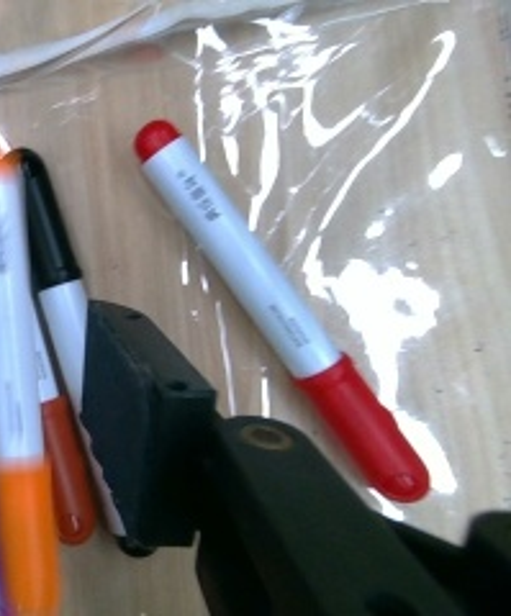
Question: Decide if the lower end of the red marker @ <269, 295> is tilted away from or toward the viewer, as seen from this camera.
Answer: Away from the viewer

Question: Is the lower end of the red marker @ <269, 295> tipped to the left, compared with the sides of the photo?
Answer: Nope

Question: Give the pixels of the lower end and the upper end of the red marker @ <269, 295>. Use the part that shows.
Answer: <420, 499> and <144, 127>

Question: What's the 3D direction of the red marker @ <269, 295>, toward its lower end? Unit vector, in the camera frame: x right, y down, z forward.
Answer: (0.54, 0.83, 0.16)

